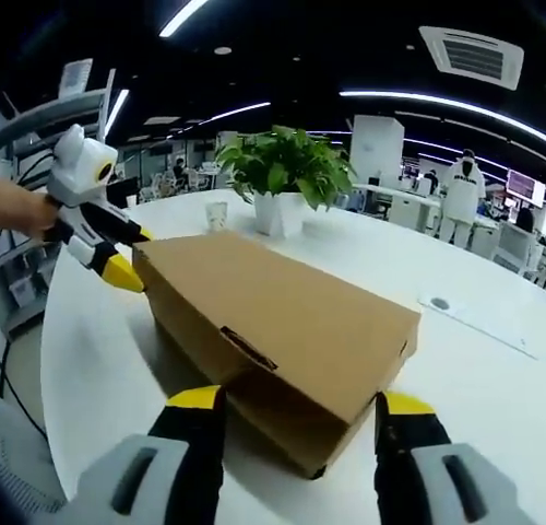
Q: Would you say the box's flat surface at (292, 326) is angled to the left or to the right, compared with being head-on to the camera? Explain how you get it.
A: Normal (right, down, forward): x=0.08, y=-0.90, z=-0.42
Result: Right.
